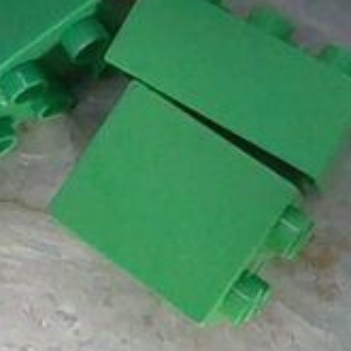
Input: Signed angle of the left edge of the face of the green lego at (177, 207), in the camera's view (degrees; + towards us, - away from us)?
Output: -12
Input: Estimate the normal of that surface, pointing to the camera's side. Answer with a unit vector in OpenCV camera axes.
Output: [-0.21, -0.11, -0.97]
